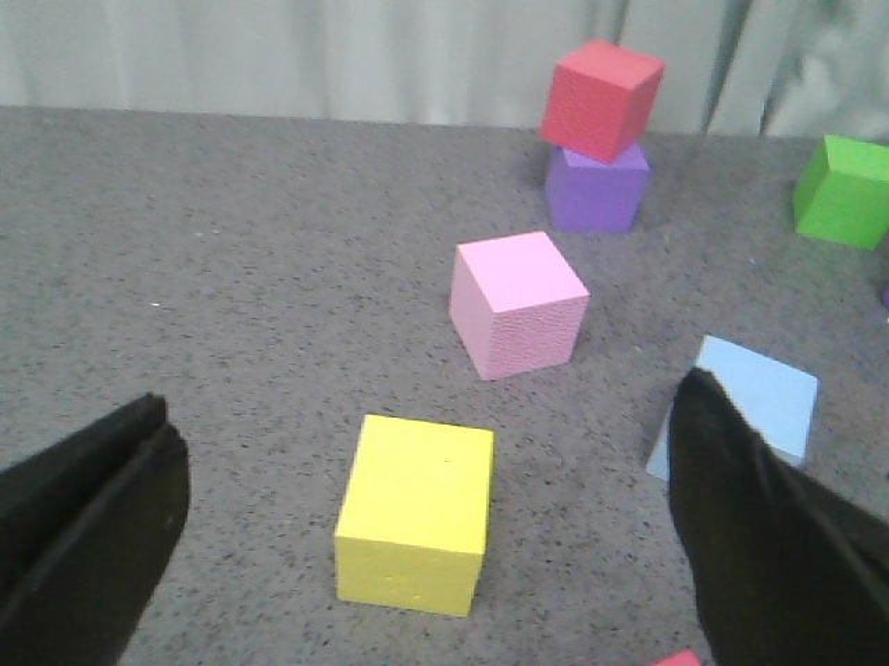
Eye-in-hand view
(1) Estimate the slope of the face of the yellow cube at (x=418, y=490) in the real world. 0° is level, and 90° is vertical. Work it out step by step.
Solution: Normal (right, down, forward): x=0.07, y=-0.69, z=-0.72
Up: x=0.07, y=-0.70, z=-0.71
Result: 1 degree
